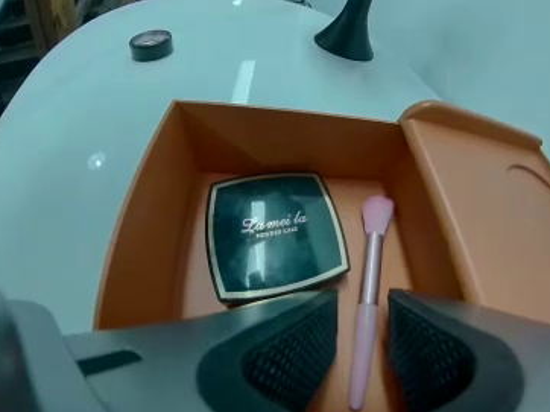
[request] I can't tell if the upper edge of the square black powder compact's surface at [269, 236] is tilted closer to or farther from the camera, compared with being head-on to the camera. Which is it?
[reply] Farther from the camera.
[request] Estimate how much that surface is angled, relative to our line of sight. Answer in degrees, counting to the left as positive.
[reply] 3
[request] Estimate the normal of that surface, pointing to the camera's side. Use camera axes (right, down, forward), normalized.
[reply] x=-0.02, y=-0.47, z=-0.88
